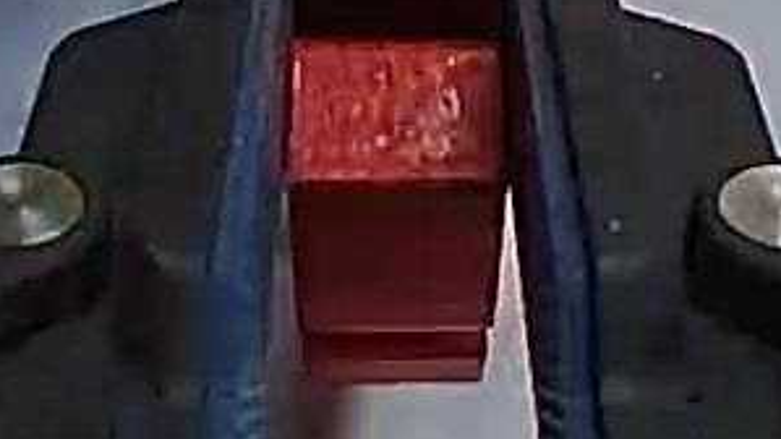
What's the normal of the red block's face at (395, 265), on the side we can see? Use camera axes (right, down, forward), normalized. [-0.03, 0.87, -0.50]
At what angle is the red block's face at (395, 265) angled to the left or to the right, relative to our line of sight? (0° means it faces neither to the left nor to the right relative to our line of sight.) Left by 4 degrees.
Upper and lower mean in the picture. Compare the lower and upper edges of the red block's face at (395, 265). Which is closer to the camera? Upper.
